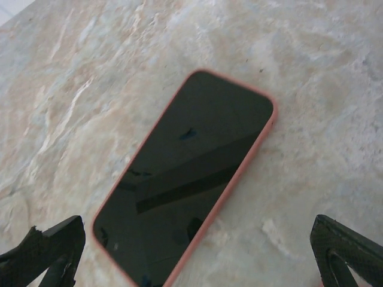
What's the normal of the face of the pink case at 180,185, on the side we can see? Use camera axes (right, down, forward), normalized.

(-0.36, -0.28, -0.89)

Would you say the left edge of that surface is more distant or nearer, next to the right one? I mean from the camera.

More distant

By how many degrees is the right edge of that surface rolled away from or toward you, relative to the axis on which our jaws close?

19 degrees toward me

